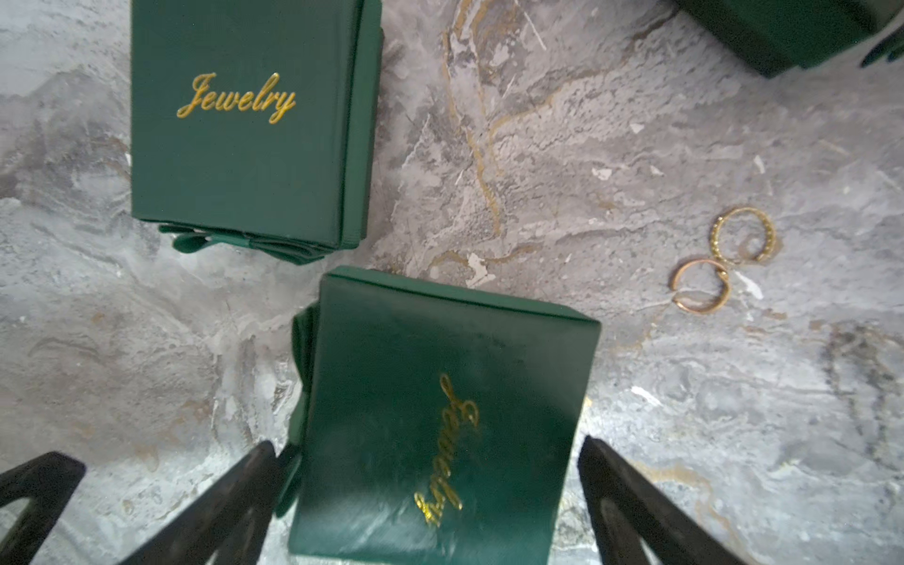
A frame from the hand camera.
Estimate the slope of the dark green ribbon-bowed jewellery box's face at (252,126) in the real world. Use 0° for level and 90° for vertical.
0 degrees
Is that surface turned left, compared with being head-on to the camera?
Yes
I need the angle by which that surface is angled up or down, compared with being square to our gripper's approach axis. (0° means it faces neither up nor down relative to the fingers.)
21 degrees up
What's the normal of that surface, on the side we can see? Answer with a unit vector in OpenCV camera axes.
(-0.09, 0.10, -0.99)
